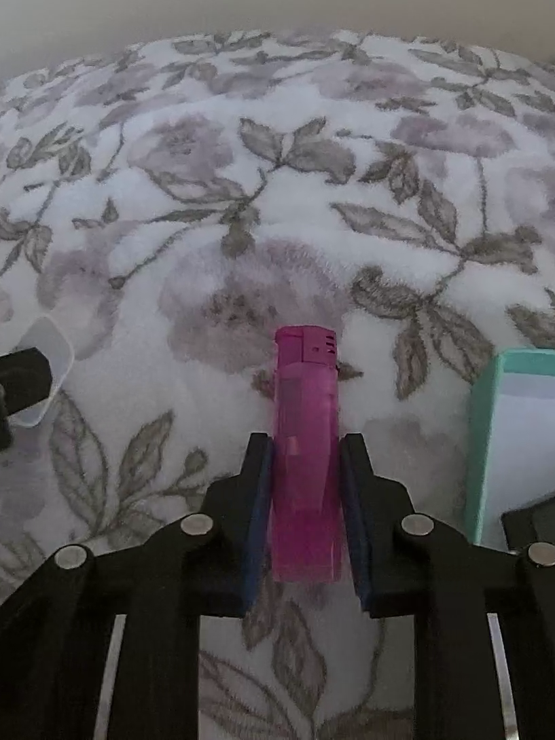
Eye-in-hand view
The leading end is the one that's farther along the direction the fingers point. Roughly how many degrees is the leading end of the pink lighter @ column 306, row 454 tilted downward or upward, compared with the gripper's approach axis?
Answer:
46° upward
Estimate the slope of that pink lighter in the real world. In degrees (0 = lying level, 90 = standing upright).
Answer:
2°
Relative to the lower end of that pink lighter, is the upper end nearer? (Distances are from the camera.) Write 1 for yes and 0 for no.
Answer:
0
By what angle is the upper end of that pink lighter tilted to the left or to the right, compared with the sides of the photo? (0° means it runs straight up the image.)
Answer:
1° to the right
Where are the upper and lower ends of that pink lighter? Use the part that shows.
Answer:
column 308, row 326 and column 302, row 582
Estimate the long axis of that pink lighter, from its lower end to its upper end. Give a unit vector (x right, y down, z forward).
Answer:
x=0.05, y=-0.91, z=0.42
